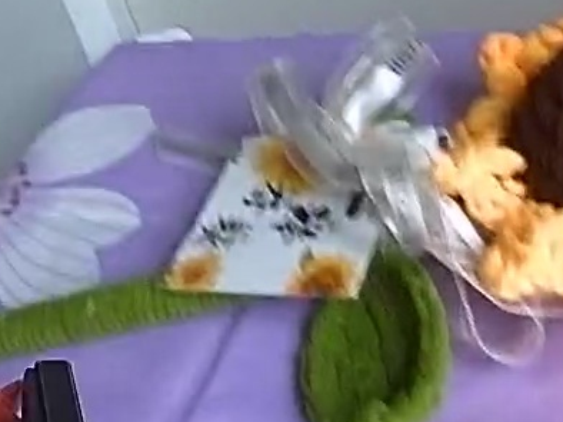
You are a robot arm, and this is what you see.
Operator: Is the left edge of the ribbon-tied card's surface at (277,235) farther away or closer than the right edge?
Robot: farther away
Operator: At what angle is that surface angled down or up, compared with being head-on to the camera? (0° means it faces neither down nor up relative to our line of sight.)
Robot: up by 52°
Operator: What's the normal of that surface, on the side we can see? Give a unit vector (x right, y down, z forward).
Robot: x=-0.28, y=-0.77, z=-0.57
